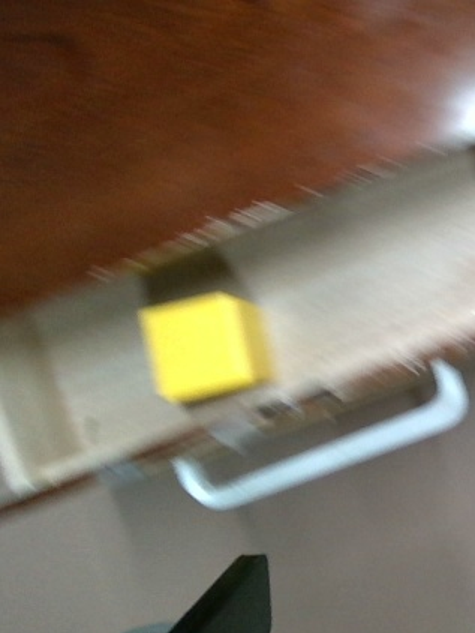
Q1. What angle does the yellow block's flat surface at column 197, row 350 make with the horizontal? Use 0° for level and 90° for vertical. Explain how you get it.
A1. Normal (right, down, forward): [-0.37, -0.15, -0.92]
Up: [-0.37, -0.11, -0.92]
Result: 2 degrees

